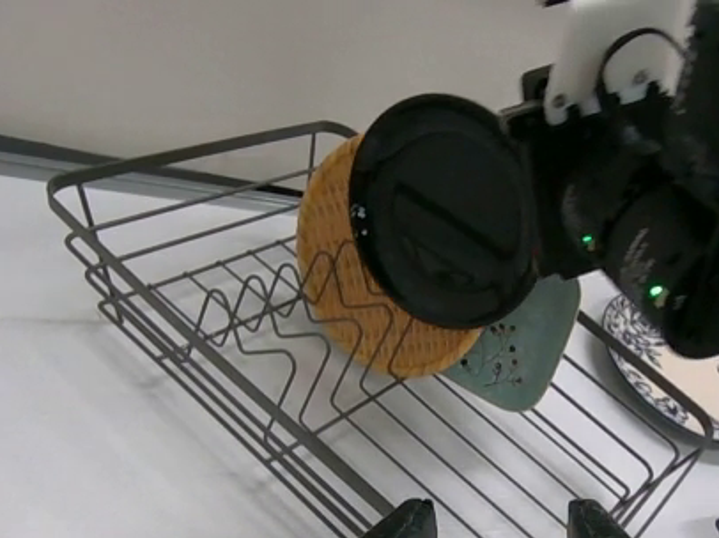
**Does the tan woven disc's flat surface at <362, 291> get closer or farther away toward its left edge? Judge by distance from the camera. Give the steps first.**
Normal (right, down, forward): x=-0.65, y=0.12, z=-0.75
Result: Farther away.

